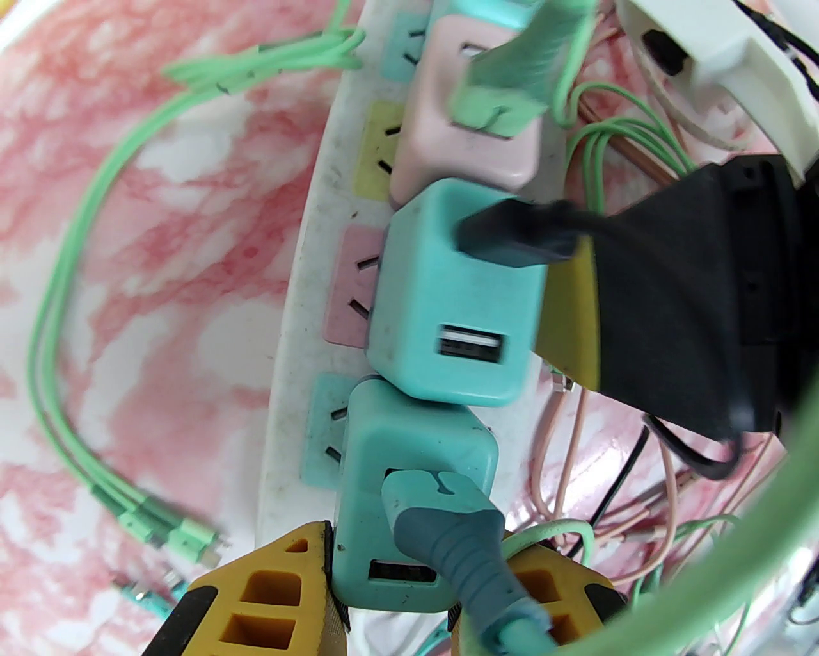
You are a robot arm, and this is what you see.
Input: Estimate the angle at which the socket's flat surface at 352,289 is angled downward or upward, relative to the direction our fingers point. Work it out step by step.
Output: Normal (right, down, forward): [0.14, 0.03, -0.99]
Fingers: [-0.07, -0.45, 0.89]
Result: Up by 25°
